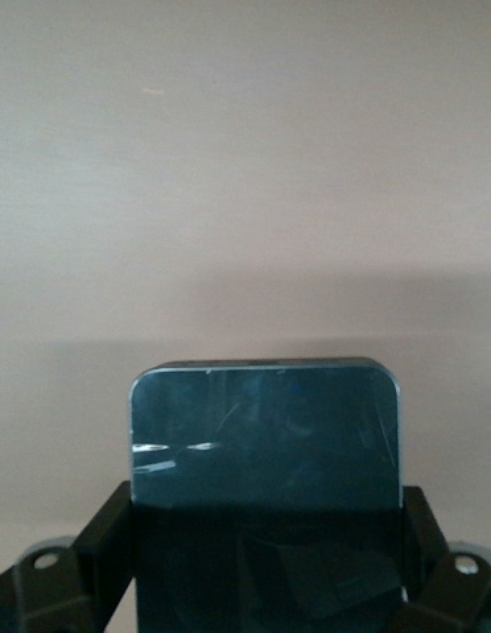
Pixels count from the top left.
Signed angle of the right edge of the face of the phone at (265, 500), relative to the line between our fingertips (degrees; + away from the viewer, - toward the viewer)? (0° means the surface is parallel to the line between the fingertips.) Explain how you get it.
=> Normal (right, down, forward): (-0.15, -0.03, -0.99)
Line between the fingertips: (0.99, -0.01, -0.12)
Result: -2
